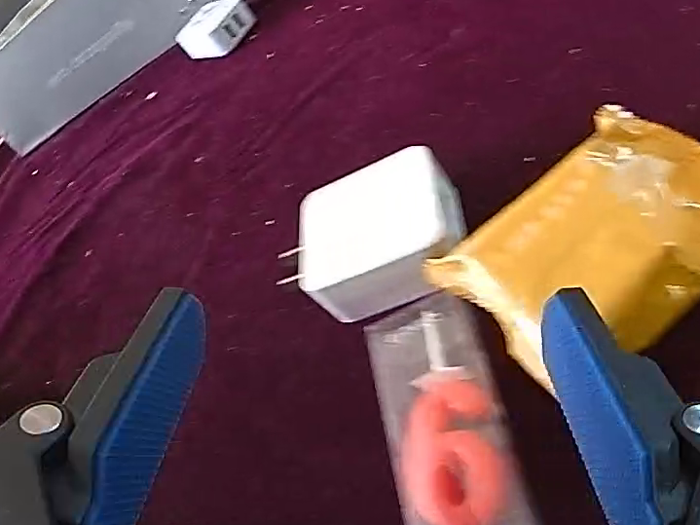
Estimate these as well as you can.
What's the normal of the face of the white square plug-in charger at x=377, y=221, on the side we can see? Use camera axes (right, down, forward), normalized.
[-0.53, -0.50, -0.68]
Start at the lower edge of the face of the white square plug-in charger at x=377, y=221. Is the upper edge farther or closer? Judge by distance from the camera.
farther
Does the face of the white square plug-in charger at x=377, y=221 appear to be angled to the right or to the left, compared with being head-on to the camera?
to the left
